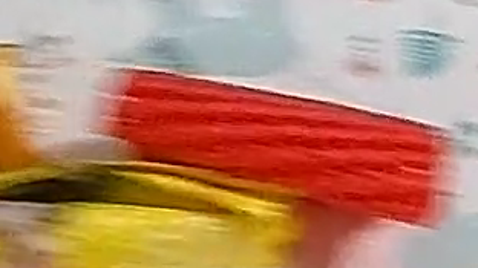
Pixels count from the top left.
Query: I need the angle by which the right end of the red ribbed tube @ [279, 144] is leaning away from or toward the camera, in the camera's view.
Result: 5 degrees away
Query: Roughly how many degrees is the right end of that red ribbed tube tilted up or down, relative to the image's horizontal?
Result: 14 degrees down
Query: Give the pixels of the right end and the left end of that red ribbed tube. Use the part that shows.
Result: [445, 186] and [109, 102]
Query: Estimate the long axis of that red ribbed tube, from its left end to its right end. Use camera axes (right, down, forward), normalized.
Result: x=0.97, y=0.23, z=0.03
